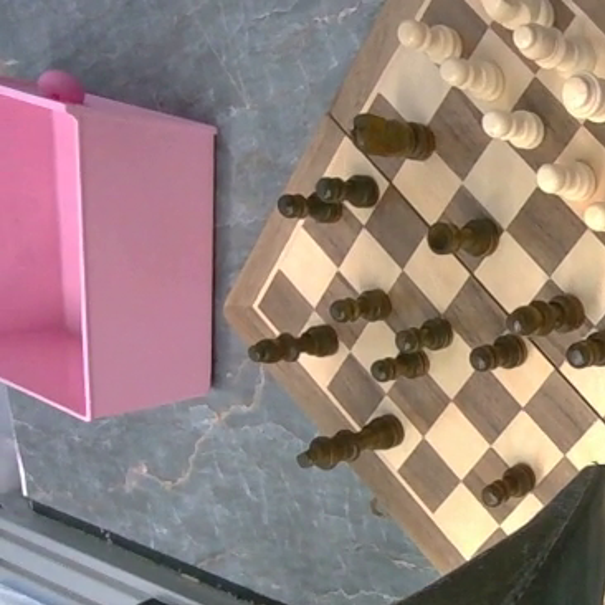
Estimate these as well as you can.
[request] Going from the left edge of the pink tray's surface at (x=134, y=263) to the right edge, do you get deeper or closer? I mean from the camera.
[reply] Deeper
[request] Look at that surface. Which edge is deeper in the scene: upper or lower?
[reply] Lower
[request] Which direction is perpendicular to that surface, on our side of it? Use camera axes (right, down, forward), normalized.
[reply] (0.67, 0.23, -0.70)
